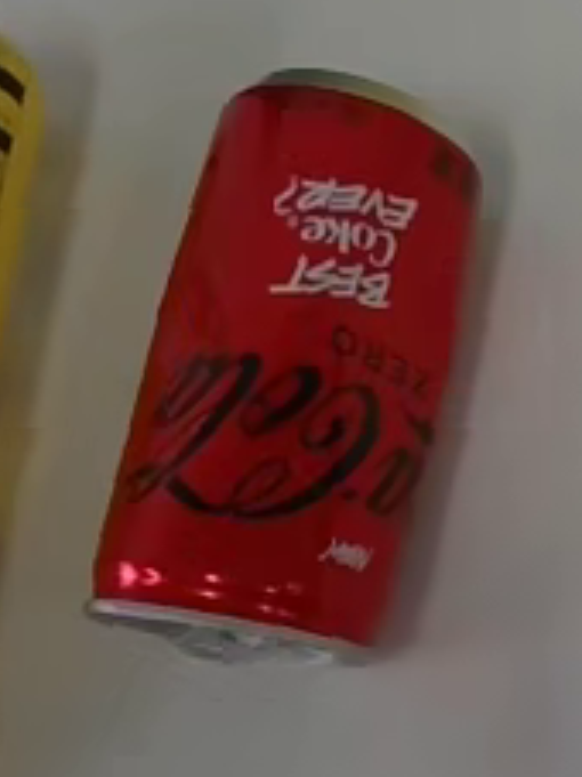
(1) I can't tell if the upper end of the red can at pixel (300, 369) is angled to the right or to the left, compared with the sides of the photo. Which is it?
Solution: To the right
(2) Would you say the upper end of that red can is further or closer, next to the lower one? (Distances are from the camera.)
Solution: Further
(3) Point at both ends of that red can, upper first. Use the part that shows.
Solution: (374, 85) and (226, 657)
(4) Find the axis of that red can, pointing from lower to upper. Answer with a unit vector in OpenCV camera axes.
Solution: x=0.24, y=-0.94, z=0.25
